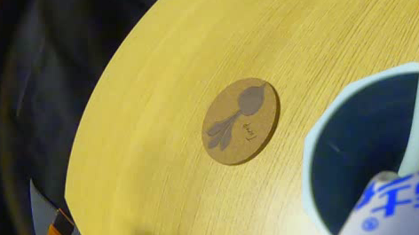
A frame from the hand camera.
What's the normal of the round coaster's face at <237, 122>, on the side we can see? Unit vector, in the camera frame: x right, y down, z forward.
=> (-0.67, -0.37, -0.64)
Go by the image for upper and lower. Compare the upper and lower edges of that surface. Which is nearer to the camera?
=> Lower.
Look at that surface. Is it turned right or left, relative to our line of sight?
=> Left.
